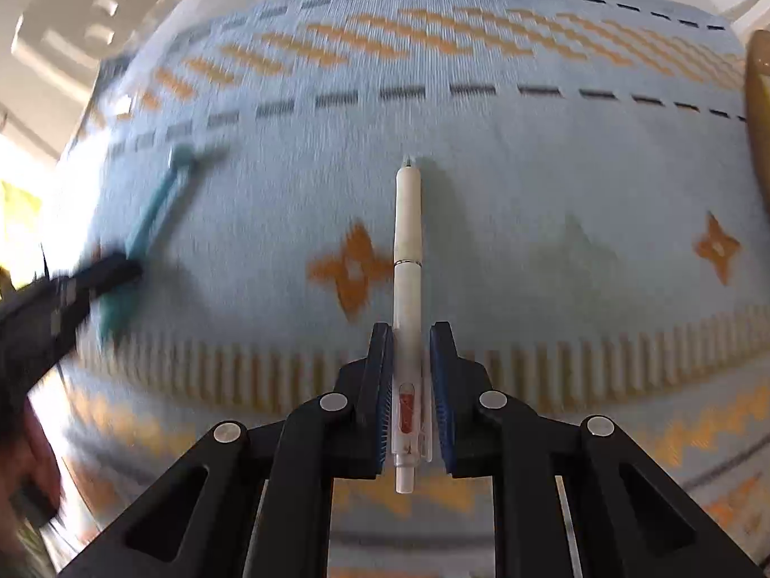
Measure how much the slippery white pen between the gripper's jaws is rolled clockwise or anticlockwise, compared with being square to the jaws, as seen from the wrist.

anticlockwise by 1 deg

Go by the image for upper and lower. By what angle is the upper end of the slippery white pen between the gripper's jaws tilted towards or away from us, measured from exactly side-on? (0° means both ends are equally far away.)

away from us by 17 deg

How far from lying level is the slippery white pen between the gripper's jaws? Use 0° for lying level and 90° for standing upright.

7 deg

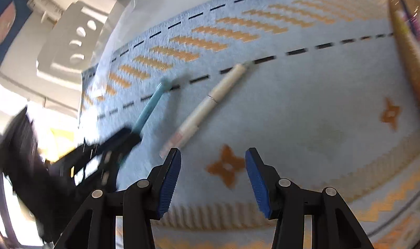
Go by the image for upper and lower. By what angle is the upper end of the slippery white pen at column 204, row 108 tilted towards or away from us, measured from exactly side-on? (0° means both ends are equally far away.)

towards us by 7 deg

